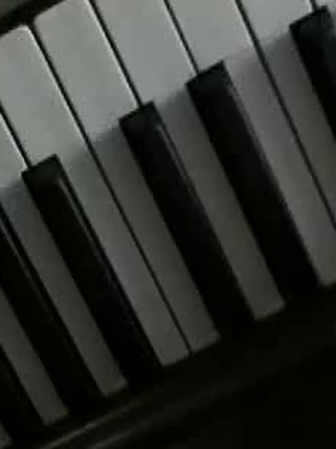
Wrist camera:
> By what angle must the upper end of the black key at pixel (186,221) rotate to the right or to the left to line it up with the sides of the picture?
turn it 24° to the right
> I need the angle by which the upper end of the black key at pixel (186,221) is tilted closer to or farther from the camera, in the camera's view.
12° closer to the camera
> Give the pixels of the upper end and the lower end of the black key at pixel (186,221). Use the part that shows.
(135,109) and (236,331)
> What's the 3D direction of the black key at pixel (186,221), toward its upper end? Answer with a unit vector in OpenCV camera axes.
x=-0.41, y=-0.89, z=-0.21
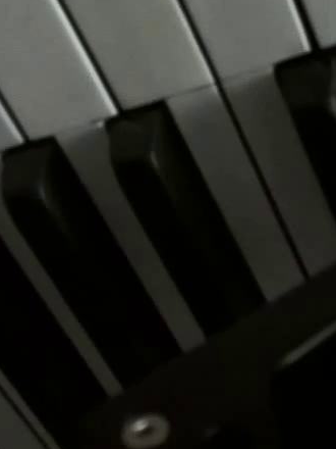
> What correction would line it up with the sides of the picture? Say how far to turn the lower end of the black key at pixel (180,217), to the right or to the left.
turn it 27° to the left
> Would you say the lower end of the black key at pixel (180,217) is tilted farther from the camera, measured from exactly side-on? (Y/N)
Y
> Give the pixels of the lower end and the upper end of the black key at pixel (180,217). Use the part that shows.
(233,322) and (127,112)
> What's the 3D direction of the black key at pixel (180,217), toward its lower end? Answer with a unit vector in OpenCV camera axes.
x=0.41, y=0.79, z=0.45
